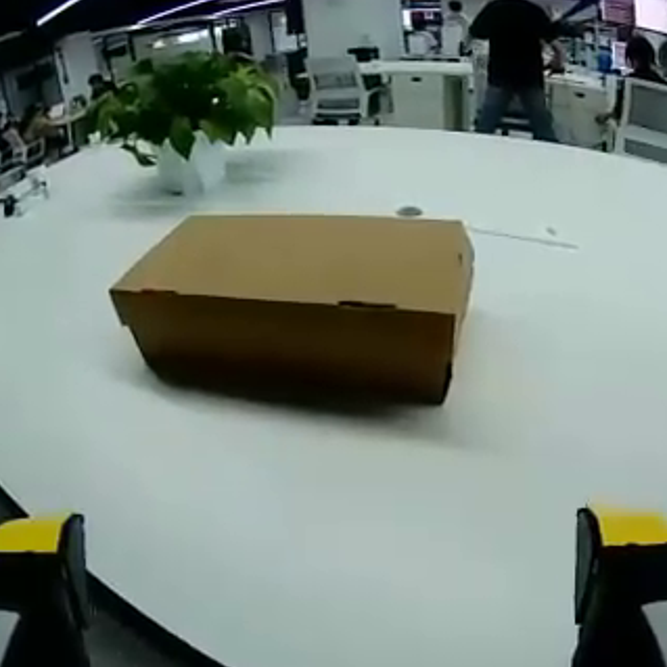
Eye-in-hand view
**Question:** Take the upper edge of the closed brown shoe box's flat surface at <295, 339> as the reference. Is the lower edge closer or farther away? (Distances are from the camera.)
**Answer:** farther away

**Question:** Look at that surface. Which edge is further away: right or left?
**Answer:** the left edge

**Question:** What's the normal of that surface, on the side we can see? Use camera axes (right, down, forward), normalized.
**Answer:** [-0.25, 0.63, -0.73]

